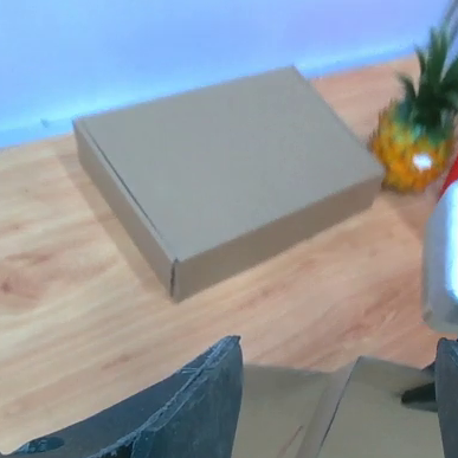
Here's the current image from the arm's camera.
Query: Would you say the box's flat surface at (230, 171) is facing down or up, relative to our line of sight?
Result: up
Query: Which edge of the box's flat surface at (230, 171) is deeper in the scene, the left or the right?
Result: right
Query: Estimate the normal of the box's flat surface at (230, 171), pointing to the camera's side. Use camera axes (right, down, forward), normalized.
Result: [0.13, -0.58, -0.81]
